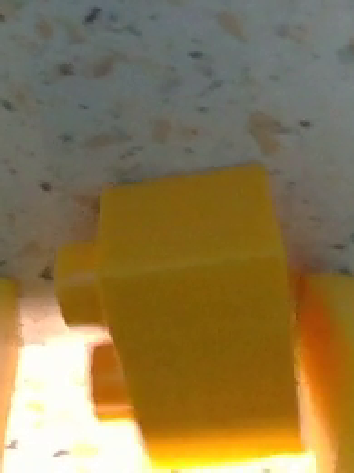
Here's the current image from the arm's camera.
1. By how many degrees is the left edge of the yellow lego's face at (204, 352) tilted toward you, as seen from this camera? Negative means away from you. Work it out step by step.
Normal (right, down, forward): [0.04, 0.63, -0.77]
Result: 5
